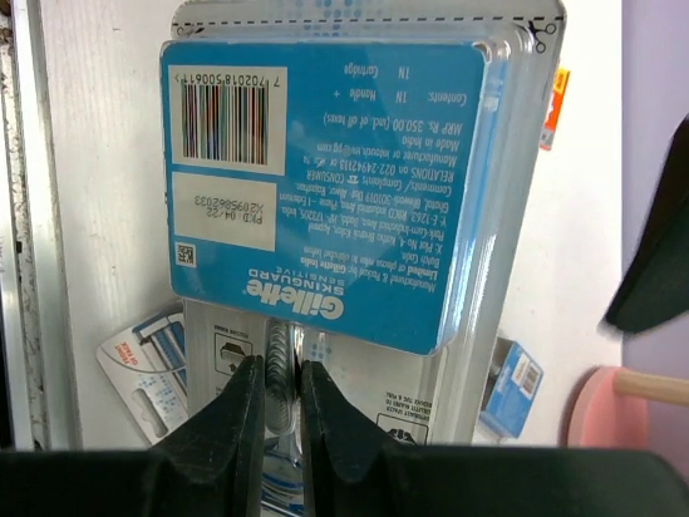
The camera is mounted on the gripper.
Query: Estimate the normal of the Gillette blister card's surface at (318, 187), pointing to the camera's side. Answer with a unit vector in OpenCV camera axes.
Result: (-0.31, 0.25, -0.92)
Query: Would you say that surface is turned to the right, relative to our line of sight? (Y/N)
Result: N
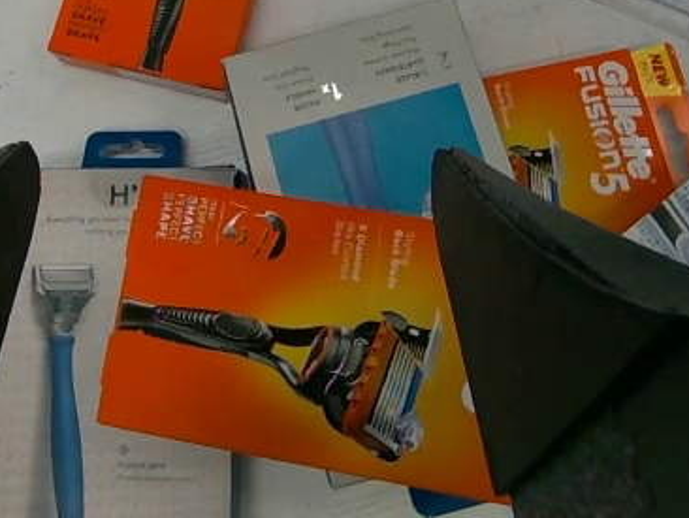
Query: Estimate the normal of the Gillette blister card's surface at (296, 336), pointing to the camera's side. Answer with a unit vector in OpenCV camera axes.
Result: (0.04, 0.00, -1.00)
